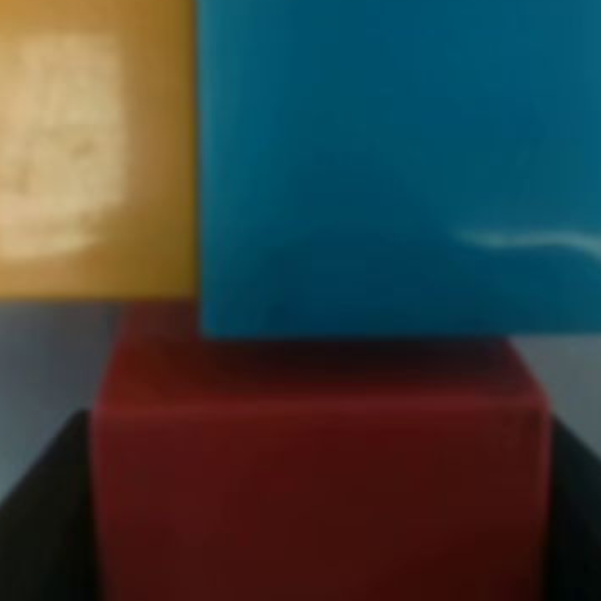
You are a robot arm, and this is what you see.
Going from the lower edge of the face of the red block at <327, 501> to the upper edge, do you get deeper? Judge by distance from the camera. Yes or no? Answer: No
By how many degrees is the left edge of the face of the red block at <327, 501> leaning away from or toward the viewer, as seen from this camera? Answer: Toward by 7 deg
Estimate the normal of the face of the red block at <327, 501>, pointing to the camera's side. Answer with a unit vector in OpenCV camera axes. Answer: x=0.08, y=0.31, z=-0.95
